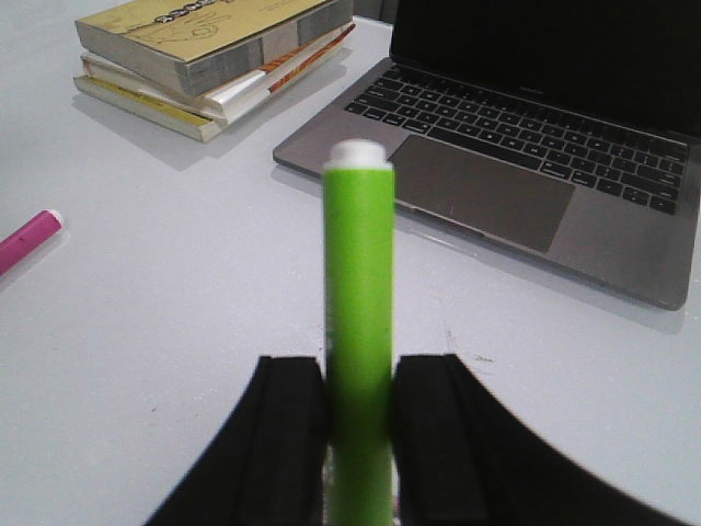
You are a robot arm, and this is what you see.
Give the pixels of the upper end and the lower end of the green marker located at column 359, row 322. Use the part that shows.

column 352, row 139 and column 366, row 525

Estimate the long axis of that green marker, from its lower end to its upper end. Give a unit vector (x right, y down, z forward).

[-0.04, -0.98, -0.18]

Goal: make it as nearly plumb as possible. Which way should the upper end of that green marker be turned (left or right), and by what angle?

Turn it 6 degrees right.

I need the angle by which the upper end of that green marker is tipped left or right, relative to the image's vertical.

2 degrees left.

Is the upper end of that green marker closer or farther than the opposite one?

Closer.

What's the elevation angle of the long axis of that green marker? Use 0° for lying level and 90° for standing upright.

53 degrees.

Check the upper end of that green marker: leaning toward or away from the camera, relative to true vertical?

Away.

